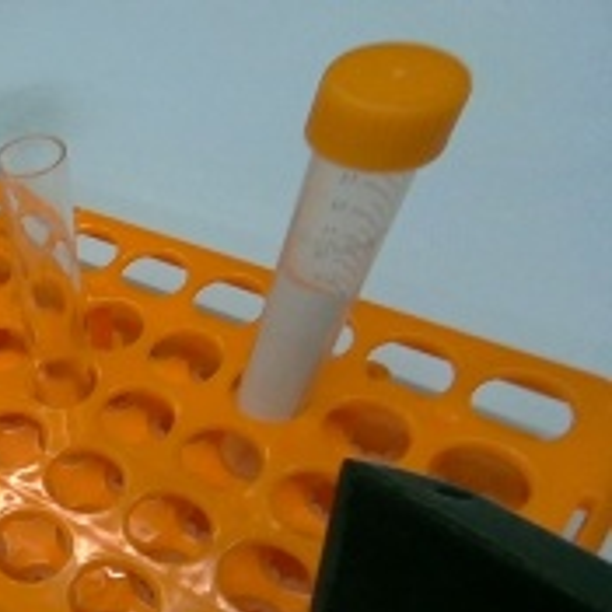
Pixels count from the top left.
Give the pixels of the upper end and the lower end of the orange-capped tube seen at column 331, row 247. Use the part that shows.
column 413, row 43 and column 262, row 419
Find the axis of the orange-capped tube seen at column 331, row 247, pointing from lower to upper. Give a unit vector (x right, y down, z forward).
(0.21, -0.66, -0.72)
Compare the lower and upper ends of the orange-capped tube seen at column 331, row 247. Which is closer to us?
Upper
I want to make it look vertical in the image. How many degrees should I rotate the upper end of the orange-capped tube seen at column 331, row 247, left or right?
Turn it left by 22°
